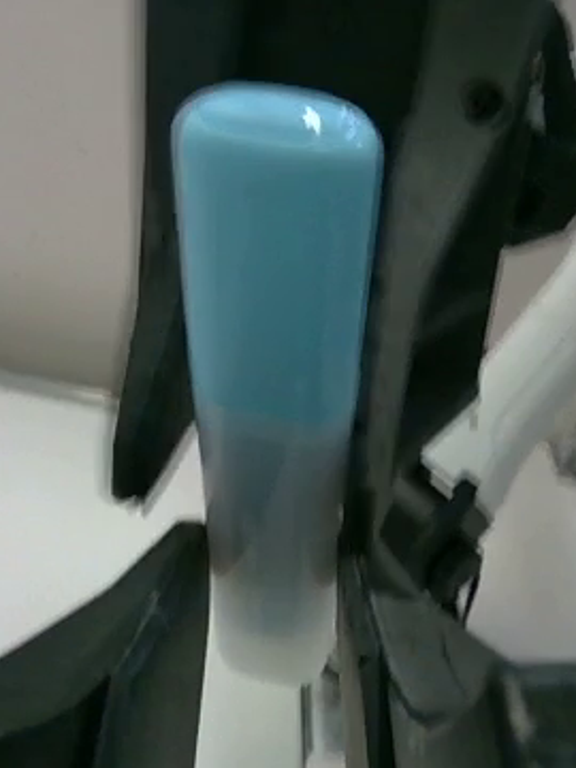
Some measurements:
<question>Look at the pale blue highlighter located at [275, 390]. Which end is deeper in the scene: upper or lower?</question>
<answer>Lower.</answer>
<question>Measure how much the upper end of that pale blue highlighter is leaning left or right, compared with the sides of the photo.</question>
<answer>Right by 1 deg.</answer>
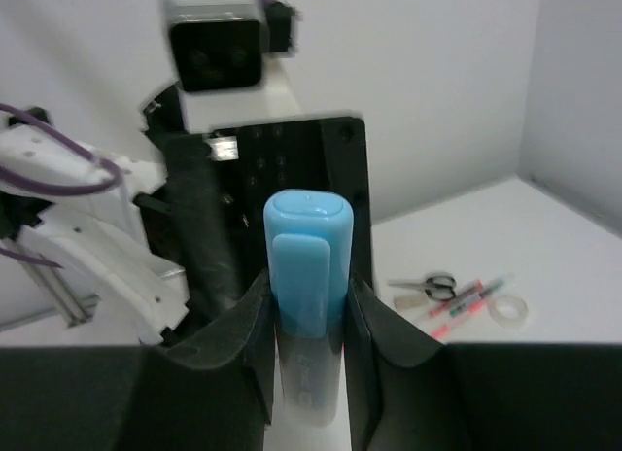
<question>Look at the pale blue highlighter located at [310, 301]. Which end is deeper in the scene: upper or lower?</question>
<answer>Lower.</answer>
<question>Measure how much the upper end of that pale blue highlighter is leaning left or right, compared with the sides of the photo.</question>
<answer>Right by 1 deg.</answer>
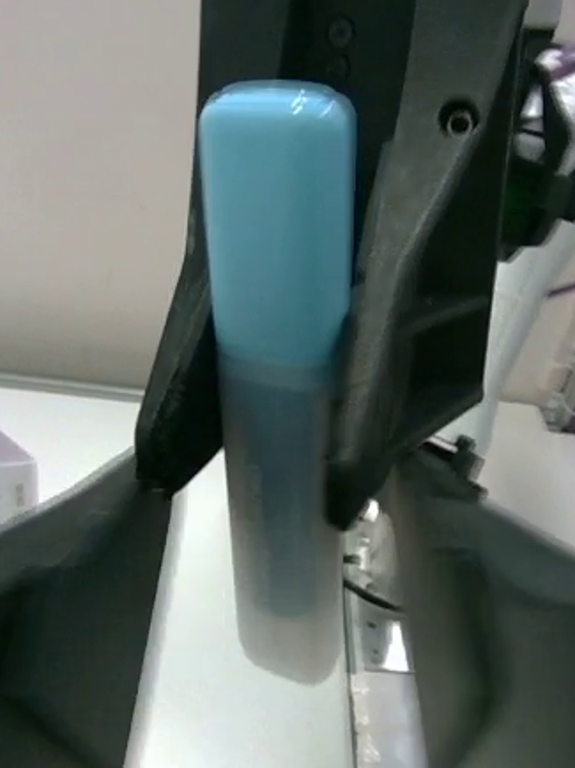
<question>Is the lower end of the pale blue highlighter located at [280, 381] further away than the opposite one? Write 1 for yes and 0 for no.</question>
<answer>1</answer>
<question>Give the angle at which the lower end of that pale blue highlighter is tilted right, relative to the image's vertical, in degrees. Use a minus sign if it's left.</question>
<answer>0</answer>
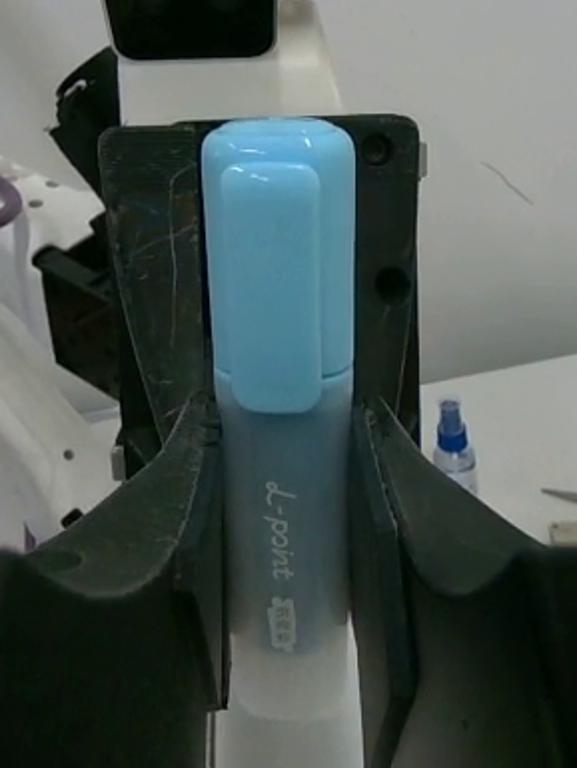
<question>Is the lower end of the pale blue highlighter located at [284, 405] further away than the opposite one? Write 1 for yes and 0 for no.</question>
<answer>1</answer>
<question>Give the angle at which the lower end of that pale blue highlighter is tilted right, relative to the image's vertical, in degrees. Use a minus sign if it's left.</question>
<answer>3</answer>
